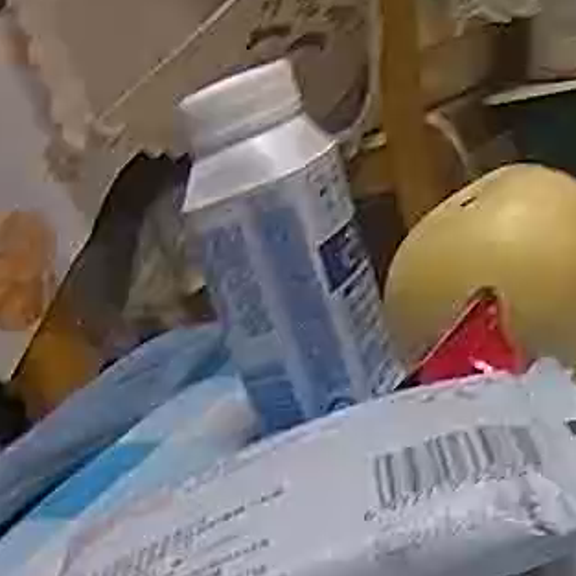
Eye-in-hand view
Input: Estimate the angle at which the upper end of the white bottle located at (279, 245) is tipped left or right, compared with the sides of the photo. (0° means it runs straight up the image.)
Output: 17° left
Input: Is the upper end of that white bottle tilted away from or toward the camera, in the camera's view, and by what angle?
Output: 7° toward the camera
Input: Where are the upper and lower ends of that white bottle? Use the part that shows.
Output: (230, 75) and (336, 416)
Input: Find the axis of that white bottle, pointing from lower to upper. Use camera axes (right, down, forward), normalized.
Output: [-0.35, -0.93, -0.16]
